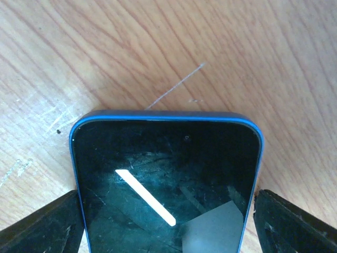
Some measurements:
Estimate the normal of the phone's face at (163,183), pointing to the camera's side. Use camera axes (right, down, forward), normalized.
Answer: (0.03, 0.37, -0.93)
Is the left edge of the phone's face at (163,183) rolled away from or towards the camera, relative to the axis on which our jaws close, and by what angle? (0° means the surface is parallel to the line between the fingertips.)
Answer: Towards by 2°
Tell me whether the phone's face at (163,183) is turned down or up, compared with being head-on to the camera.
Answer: Down
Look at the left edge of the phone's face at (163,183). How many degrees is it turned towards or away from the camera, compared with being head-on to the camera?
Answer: 0°
